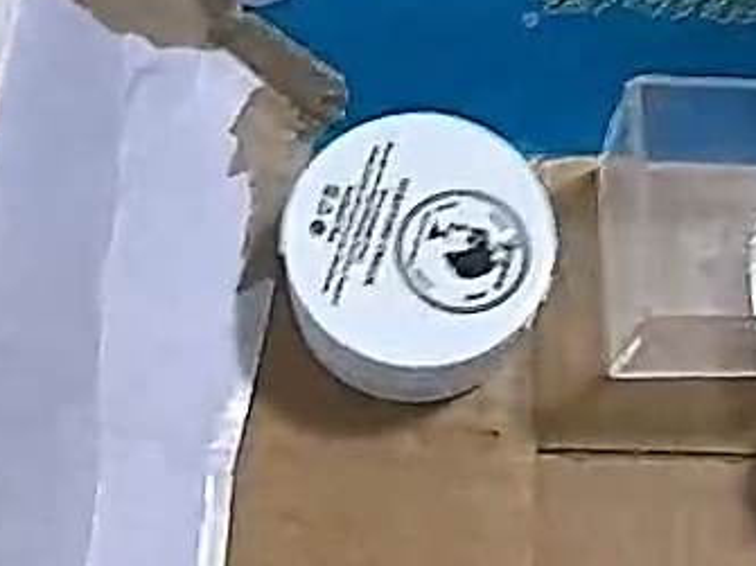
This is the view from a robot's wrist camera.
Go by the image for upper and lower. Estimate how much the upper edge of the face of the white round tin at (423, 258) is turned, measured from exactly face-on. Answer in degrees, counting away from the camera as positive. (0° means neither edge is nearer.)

18

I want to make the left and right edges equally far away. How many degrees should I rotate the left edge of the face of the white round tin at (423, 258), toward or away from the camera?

turn it 2 degrees away from the camera

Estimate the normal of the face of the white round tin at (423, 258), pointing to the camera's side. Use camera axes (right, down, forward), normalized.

[0.01, -0.30, -0.95]

